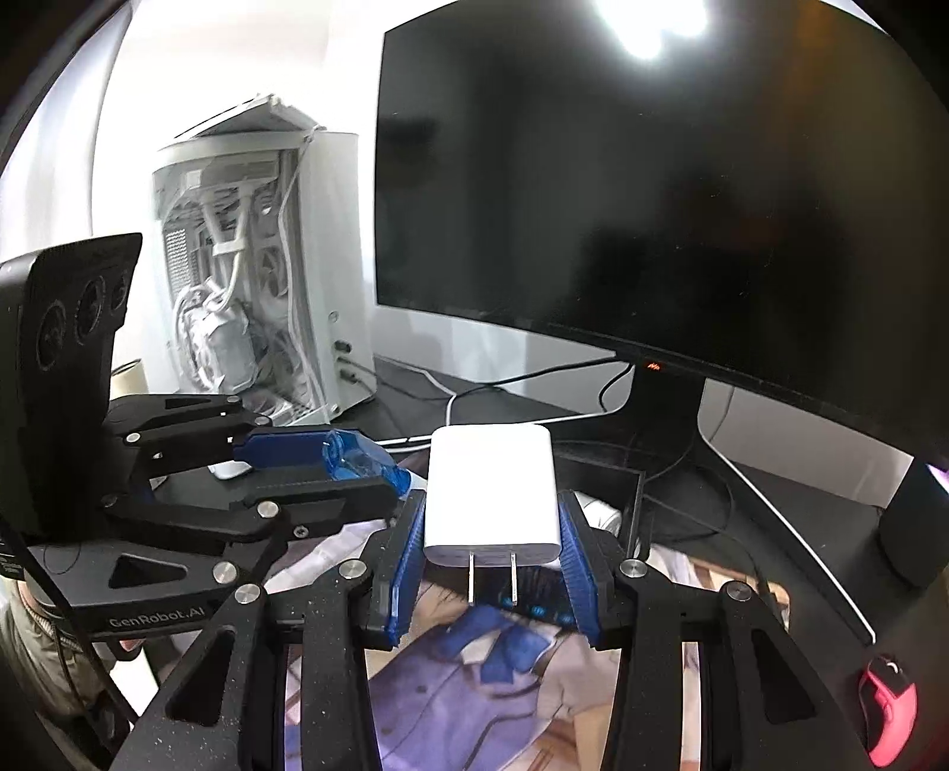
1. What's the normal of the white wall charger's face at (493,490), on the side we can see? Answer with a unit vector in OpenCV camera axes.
[-0.09, -0.69, -0.71]
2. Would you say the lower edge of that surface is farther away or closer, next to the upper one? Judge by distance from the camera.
closer
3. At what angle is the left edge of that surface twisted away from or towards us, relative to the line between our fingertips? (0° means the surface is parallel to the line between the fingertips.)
away from us by 3°
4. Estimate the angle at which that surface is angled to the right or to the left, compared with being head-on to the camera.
to the left by 3°
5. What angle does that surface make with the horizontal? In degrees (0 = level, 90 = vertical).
21°
